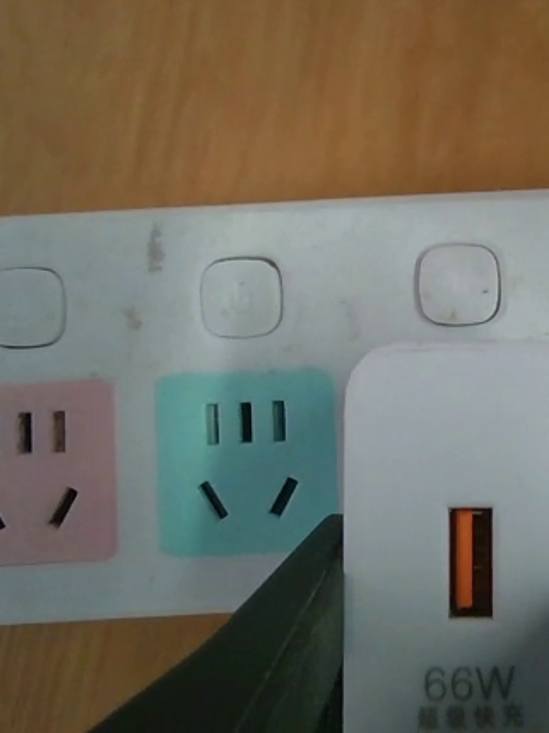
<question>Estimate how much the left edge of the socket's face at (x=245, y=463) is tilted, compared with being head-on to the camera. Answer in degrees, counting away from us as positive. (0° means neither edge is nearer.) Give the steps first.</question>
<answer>Normal (right, down, forward): [-0.27, 0.03, -0.96]
Result: 18</answer>
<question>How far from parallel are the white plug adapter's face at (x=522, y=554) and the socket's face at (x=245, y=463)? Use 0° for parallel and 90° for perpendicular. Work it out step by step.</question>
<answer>Normal (right, down, forward): [-0.25, -0.01, -0.97]
Other normal: [-0.27, 0.03, -0.96]
Result: 2°</answer>
